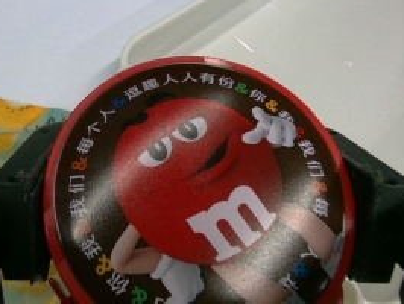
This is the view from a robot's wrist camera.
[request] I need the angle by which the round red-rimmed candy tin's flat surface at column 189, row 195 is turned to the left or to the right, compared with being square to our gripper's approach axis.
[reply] To the right by 3 deg
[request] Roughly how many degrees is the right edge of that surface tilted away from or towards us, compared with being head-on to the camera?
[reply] Away from us by 8 deg
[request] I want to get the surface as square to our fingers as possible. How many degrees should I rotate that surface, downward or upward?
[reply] Turn it downward by 39 deg
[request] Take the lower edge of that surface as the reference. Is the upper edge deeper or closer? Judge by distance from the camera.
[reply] Deeper
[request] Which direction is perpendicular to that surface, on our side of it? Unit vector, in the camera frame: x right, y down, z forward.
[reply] [0.18, -0.28, -0.94]
